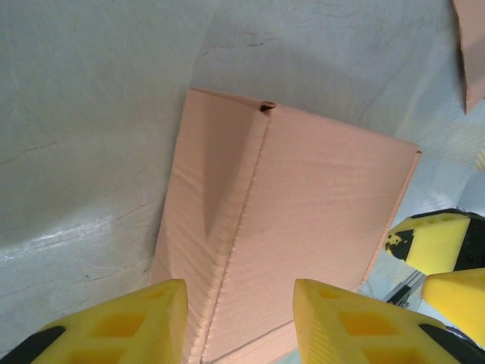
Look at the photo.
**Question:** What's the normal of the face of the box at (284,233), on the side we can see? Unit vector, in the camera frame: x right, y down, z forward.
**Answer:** x=0.65, y=0.37, z=-0.66

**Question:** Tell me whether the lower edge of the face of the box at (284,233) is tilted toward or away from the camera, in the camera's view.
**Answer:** Away

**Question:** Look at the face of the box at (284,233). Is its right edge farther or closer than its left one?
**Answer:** Farther

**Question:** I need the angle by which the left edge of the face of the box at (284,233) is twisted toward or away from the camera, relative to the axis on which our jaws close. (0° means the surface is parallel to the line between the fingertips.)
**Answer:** Toward by 40°

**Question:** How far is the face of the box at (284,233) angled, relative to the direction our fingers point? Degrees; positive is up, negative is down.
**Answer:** -3

